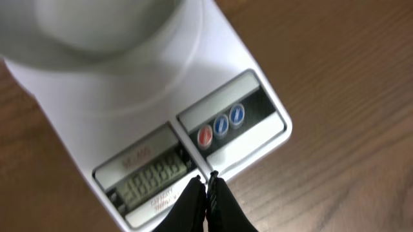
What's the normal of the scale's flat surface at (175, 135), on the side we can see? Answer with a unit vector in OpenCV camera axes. x=0.07, y=0.02, z=-1.00
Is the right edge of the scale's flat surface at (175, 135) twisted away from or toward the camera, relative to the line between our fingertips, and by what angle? 4° away from the camera
